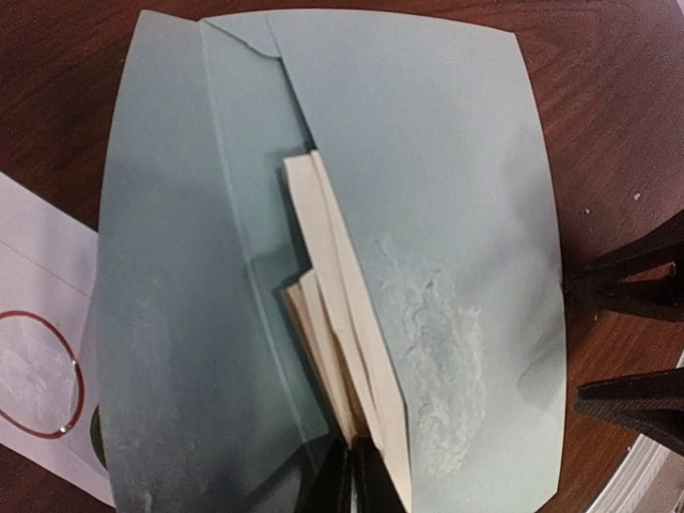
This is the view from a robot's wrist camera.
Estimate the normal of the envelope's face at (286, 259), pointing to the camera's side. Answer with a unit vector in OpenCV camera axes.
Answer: [0.35, 0.04, -0.94]
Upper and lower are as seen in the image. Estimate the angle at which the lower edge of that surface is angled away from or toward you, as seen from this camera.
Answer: 2 degrees away from me.
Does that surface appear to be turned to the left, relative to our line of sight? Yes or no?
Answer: No.
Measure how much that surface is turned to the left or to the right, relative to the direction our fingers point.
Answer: 24 degrees to the right.
